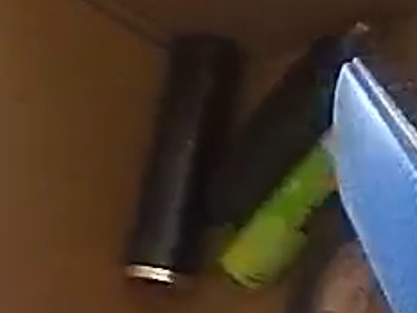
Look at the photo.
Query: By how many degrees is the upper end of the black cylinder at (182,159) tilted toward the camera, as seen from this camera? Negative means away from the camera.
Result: -17
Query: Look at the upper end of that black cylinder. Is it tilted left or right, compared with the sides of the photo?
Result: right
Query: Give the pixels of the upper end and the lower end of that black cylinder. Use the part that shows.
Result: (209,34) and (154,283)
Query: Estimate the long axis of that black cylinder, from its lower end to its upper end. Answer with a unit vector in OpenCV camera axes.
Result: [0.19, -0.93, 0.30]
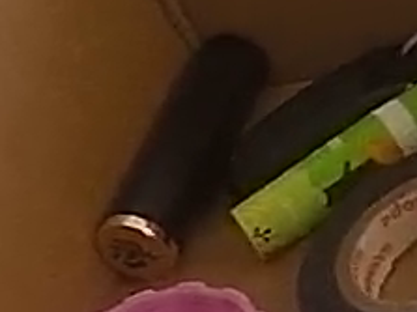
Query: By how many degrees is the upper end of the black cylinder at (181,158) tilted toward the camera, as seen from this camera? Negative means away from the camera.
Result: -38
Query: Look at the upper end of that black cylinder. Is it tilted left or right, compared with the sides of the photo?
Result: right
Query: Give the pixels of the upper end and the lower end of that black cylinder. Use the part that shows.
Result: (243,36) and (120,281)
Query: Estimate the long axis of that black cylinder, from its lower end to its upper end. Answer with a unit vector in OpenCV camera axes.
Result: [0.34, -0.71, 0.62]
